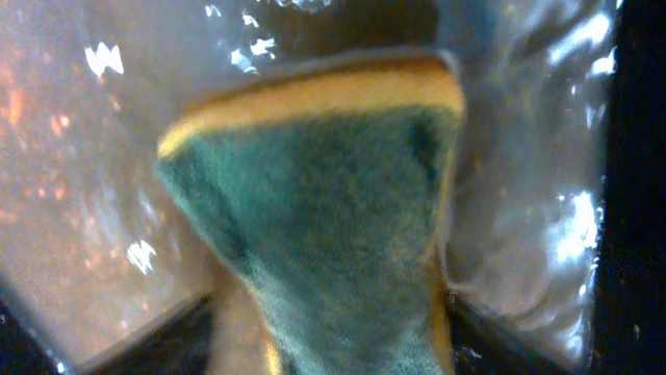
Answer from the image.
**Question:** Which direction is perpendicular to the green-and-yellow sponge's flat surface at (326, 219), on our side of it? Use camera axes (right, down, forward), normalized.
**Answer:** [-0.08, 0.37, -0.92]

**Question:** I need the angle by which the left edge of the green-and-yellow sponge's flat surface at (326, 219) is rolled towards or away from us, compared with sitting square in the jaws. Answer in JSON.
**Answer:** {"direction": "away", "degrees": 5}

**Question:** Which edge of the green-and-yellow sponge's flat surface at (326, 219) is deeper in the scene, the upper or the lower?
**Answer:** Lower.

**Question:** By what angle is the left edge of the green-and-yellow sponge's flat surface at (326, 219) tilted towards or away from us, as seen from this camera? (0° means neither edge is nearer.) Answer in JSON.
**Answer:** {"direction": "away", "degrees": 6}

